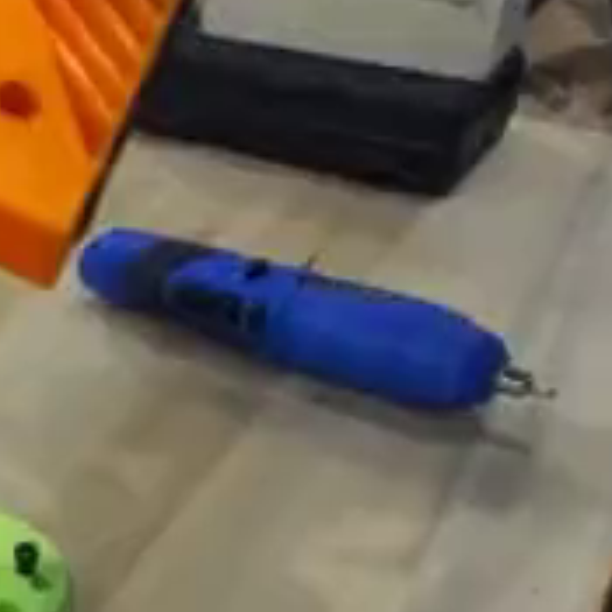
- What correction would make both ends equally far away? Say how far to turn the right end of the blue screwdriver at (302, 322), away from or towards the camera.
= Turn it 21 deg away from the camera
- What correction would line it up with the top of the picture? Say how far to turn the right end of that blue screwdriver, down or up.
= Turn it 17 deg up
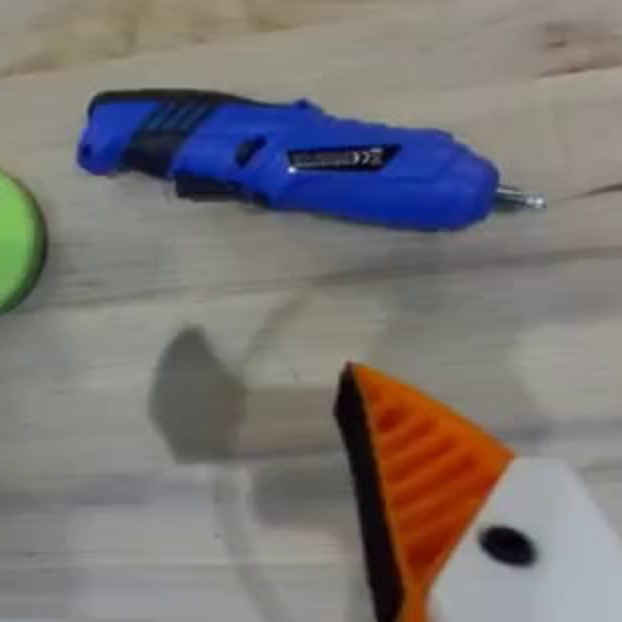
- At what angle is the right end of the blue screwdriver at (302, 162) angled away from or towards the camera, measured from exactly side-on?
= 5 deg towards
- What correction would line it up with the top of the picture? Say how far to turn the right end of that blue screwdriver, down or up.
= Turn it 10 deg up
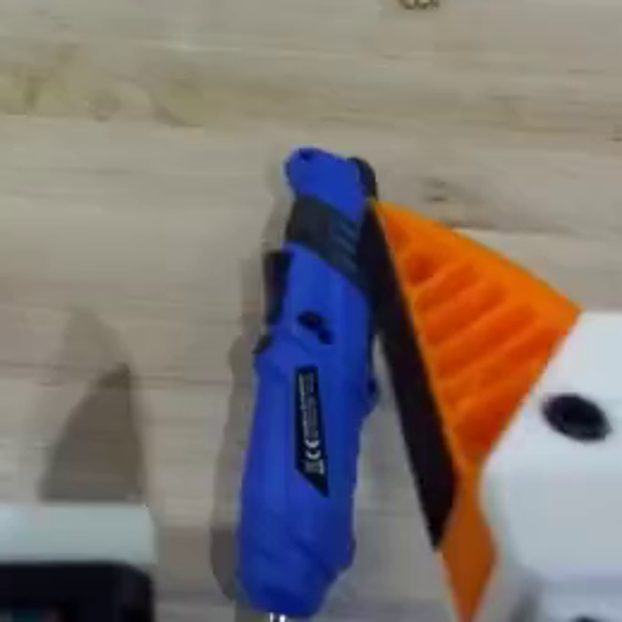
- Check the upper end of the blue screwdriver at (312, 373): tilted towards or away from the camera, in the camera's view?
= Away
